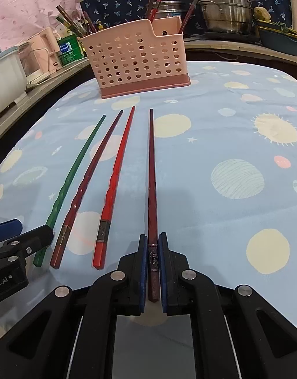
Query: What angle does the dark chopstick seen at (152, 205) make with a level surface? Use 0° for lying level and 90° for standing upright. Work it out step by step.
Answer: Ends: lower (154, 302); upper (150, 109)
Axis, upper to lower (right, down, forward): [0.00, 0.76, -0.65]
Up: [-0.22, -0.60, -0.77]
Result: 2 degrees
